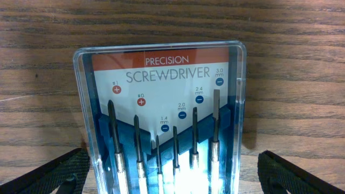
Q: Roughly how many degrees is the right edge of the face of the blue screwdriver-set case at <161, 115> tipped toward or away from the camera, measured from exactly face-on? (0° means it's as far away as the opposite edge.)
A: 2 degrees away.
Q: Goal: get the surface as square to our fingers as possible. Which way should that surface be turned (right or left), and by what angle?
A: Turn it 6 degrees left.
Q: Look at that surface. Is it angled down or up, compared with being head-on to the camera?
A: Down.
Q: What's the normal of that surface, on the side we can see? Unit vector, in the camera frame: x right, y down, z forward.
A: [0.09, 0.20, -0.98]
